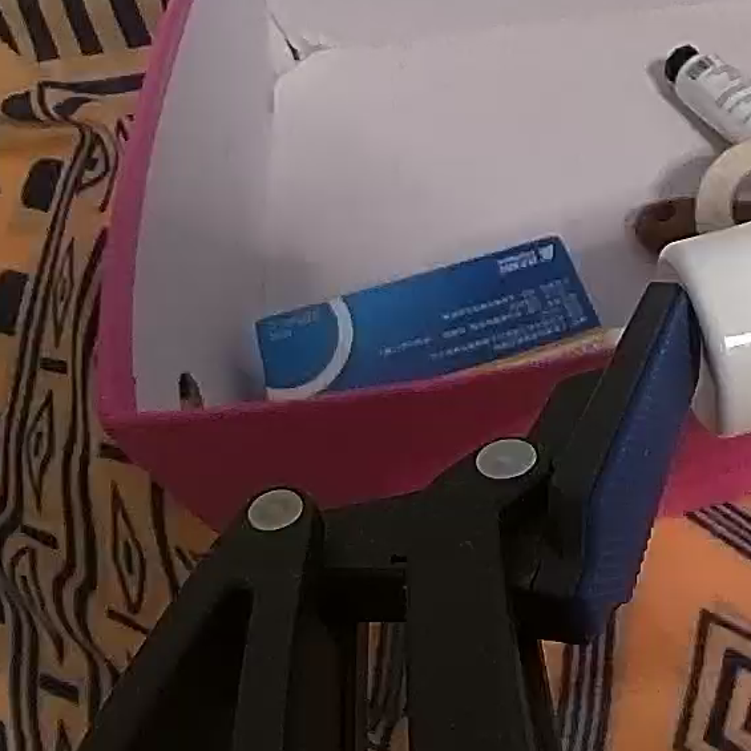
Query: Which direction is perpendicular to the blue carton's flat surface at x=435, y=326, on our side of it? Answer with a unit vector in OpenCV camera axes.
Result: (-0.21, -0.46, -0.86)
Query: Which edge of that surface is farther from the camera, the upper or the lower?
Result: Upper
